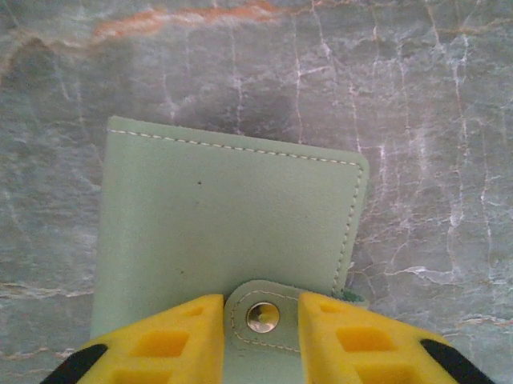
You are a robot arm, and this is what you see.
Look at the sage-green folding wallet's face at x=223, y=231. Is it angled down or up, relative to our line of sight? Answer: Down
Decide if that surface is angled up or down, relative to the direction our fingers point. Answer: Up
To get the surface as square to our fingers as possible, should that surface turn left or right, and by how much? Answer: Turn it 5 degrees left
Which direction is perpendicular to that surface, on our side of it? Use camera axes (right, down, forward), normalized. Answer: (0.08, 0.17, -0.98)
